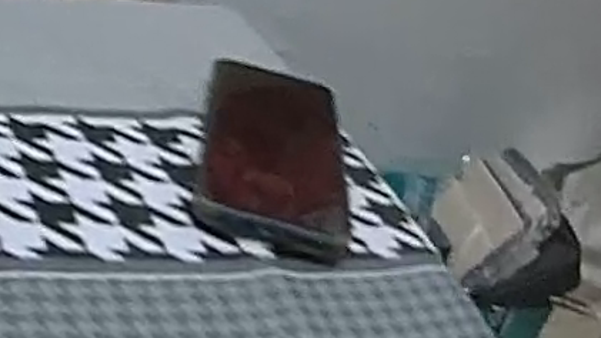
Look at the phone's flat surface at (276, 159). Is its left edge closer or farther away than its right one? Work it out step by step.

Normal (right, down, forward): [0.28, -0.84, -0.47]
Result: closer

